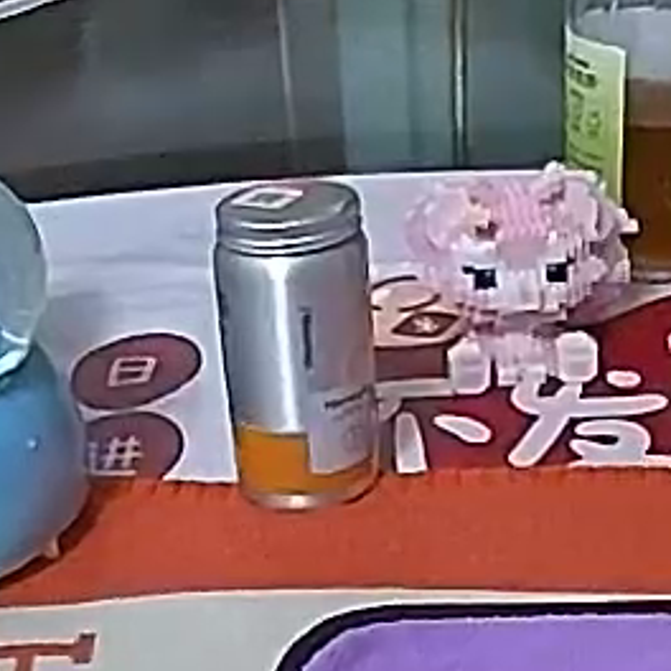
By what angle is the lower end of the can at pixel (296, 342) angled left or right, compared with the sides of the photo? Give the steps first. Ends: lower (313, 505); upper (281, 180)
Result: right by 6 degrees
